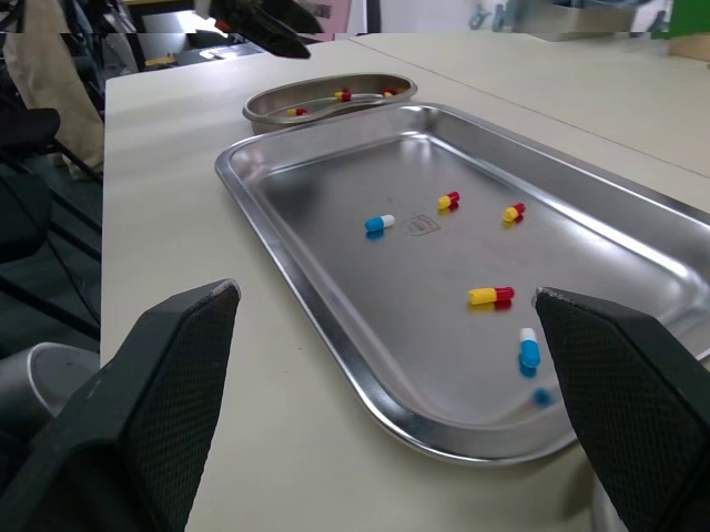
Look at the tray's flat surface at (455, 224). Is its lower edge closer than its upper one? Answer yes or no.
Yes.
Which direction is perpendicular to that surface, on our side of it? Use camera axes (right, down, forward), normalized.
(-0.08, -0.79, -0.61)
